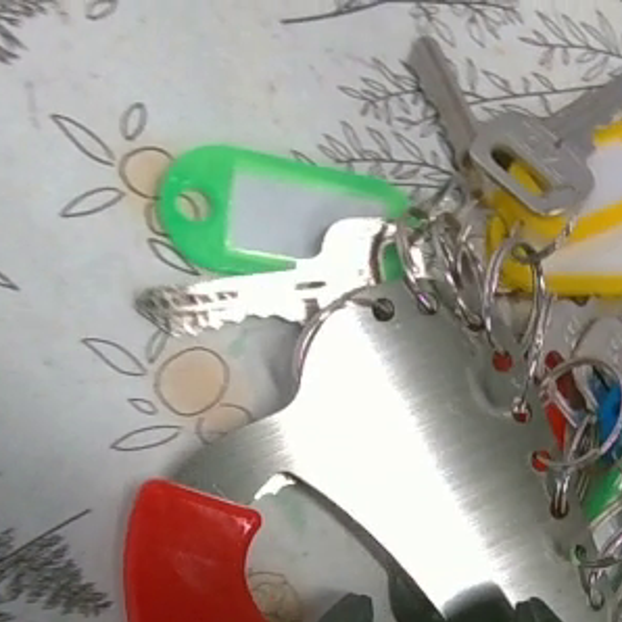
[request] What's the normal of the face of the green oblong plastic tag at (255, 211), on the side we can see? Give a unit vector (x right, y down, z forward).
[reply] [0.27, -0.25, -0.93]
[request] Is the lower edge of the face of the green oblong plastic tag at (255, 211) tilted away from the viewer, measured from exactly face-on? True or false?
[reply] False
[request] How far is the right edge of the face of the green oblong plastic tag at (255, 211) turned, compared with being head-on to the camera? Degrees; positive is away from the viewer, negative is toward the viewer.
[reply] 13
